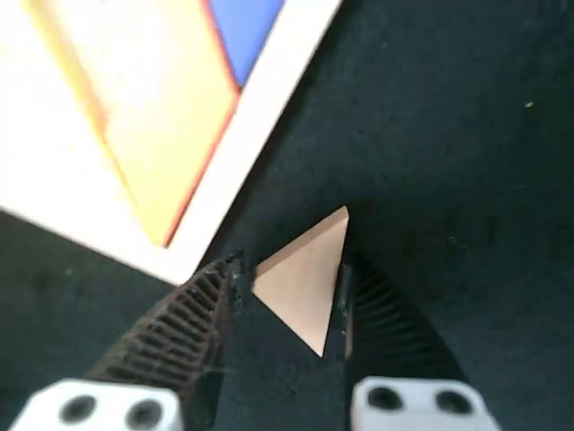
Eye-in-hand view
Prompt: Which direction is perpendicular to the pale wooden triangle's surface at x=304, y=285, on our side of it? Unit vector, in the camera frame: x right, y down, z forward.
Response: x=0.00, y=0.49, z=-0.87

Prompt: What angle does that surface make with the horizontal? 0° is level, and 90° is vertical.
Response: 1°

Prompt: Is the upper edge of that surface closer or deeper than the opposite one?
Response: Closer

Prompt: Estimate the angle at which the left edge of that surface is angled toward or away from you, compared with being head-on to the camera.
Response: Toward by 2°

